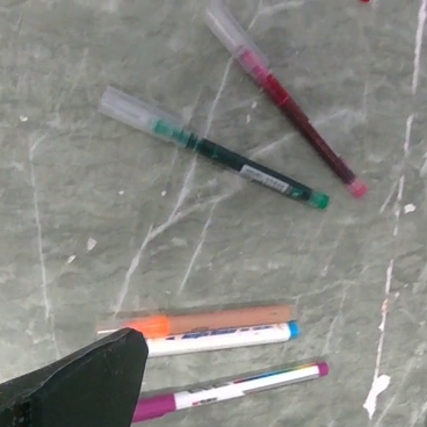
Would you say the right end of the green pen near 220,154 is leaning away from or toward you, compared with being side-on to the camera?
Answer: away from me
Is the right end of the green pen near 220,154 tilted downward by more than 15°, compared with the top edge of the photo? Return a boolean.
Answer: true
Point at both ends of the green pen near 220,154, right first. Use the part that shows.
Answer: 326,206 and 102,96
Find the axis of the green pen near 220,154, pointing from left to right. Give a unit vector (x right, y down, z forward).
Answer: (0.90, 0.39, 0.17)
